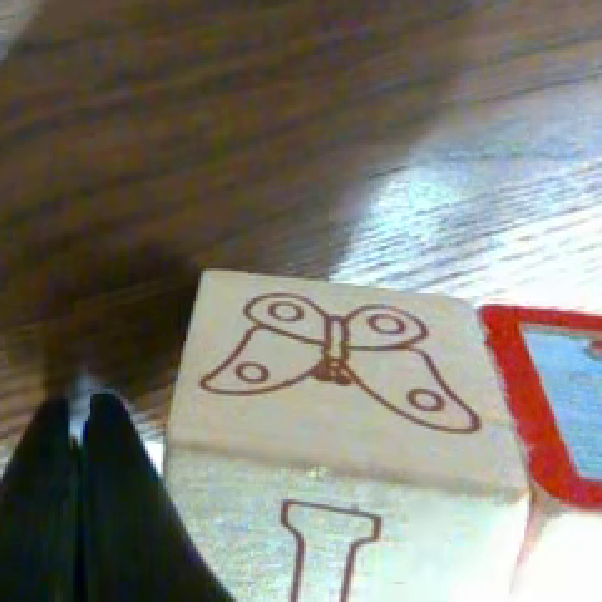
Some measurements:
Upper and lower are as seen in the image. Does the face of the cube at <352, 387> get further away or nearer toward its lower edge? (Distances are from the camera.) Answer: nearer
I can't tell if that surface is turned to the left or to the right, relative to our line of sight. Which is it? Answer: to the right
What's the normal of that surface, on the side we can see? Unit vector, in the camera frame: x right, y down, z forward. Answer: (0.11, -0.80, -0.58)
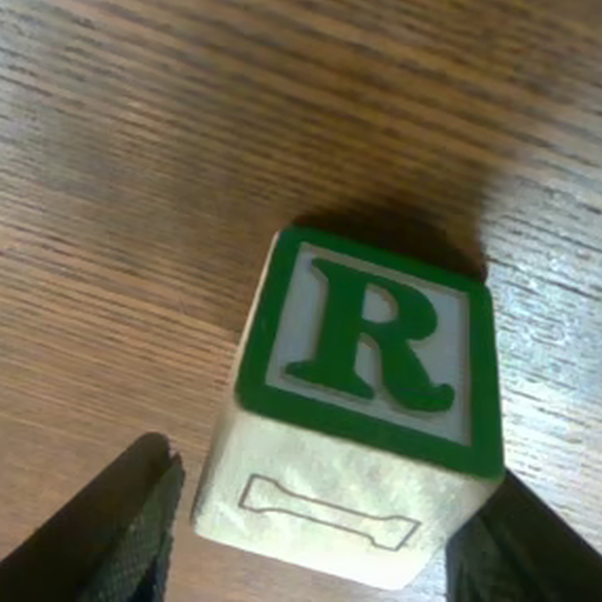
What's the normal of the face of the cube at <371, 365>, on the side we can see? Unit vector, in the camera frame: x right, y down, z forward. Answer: (0.22, -0.56, -0.80)
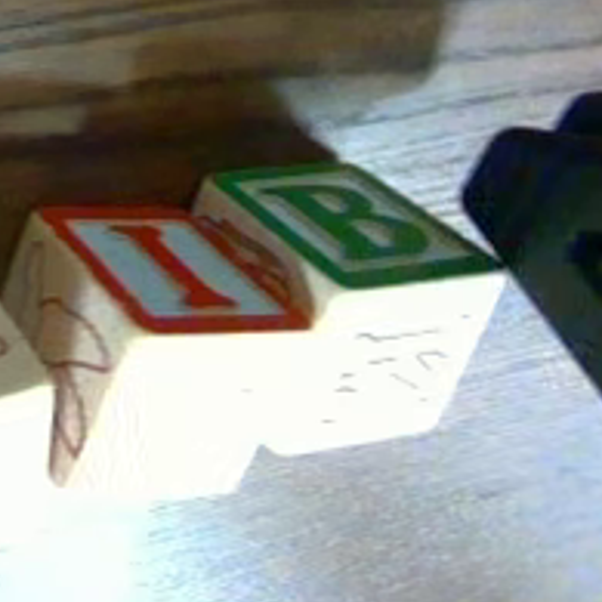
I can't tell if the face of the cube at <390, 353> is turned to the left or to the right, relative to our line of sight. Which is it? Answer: to the right
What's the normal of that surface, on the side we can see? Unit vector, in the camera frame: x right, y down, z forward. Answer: (0.60, 0.54, -0.59)
